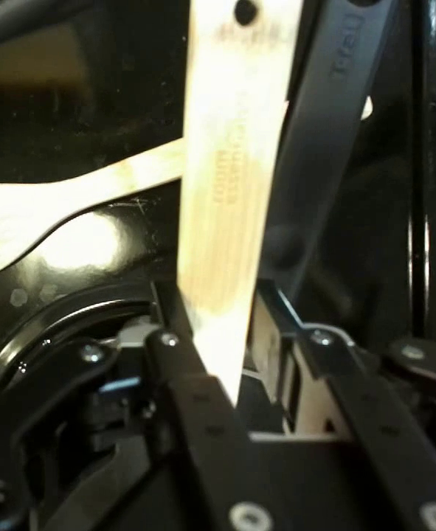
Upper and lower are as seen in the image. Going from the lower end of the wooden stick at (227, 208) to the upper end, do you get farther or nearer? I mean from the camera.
Nearer
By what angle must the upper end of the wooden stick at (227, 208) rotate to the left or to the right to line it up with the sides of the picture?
Turn it left by 6 deg
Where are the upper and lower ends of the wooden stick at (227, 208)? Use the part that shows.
(249, 0) and (207, 397)
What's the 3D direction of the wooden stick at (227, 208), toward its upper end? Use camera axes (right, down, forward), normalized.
[0.09, -0.89, -0.45]
